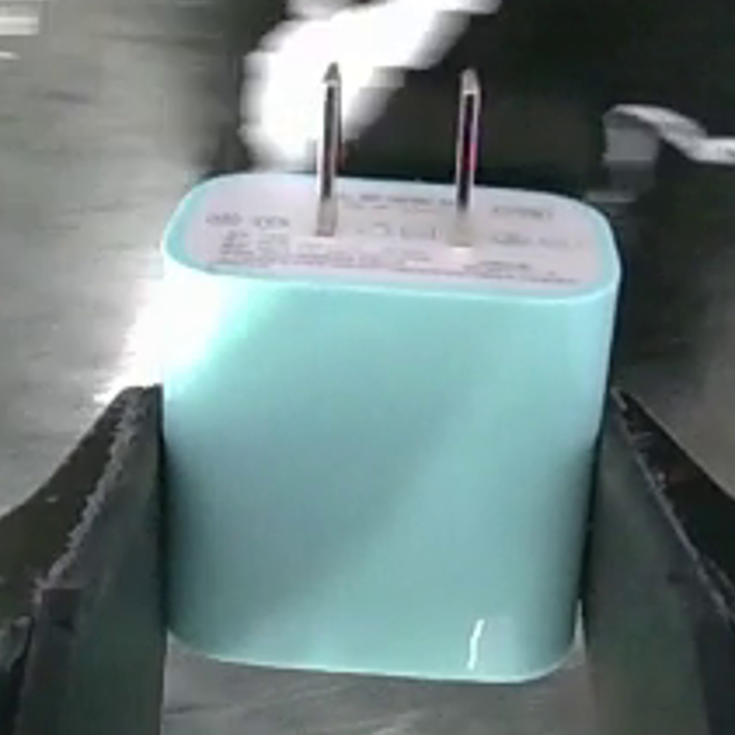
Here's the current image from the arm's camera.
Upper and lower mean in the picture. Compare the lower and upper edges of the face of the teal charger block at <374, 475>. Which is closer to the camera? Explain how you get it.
Normal (right, down, forward): x=-0.10, y=0.38, z=-0.92
Result: upper

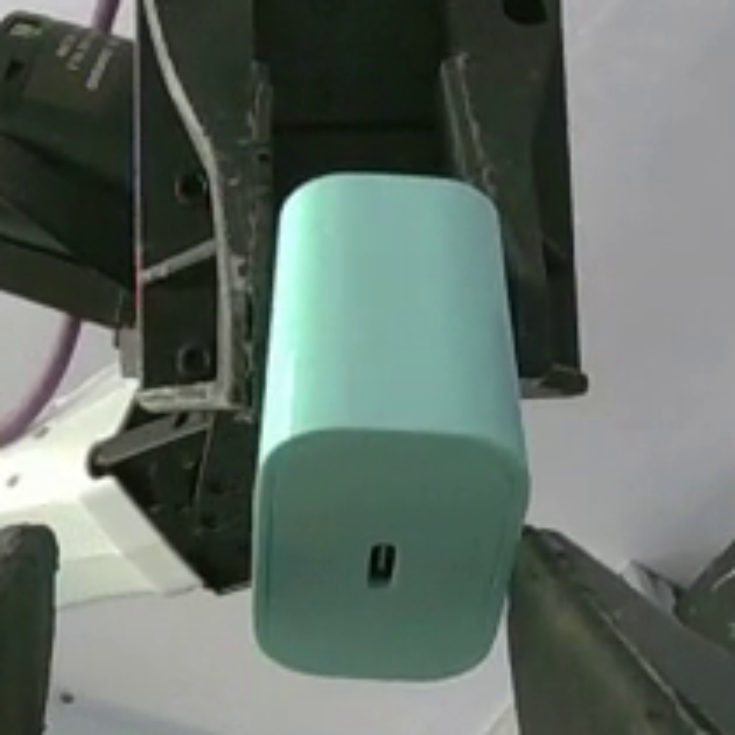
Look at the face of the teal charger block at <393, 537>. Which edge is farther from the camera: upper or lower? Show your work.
Normal (right, down, forward): x=-0.03, y=0.66, z=-0.75
Result: lower

